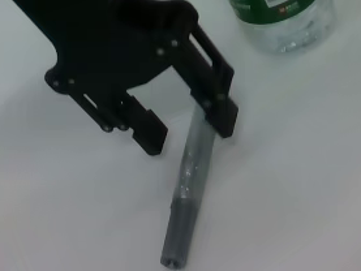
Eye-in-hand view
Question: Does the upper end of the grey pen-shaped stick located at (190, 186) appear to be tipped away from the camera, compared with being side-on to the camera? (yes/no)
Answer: yes

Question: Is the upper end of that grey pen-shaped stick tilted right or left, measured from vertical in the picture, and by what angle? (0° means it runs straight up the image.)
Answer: 12 degrees right

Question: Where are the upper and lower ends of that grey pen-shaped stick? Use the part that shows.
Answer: (207, 108) and (172, 269)

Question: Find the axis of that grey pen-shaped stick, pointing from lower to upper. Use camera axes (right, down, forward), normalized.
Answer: x=0.19, y=-0.75, z=0.64

